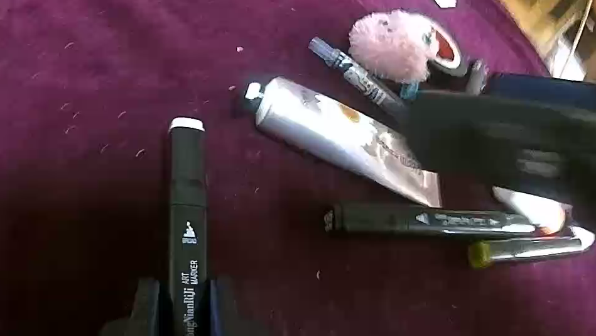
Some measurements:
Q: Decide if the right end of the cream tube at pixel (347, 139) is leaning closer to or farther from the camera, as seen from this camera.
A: Farther from the camera
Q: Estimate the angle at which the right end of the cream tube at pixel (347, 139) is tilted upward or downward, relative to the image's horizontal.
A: 29° downward
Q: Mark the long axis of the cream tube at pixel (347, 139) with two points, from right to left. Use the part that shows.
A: (444, 196) and (246, 88)
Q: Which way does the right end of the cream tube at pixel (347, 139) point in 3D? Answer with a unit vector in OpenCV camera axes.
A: (0.85, 0.40, 0.34)
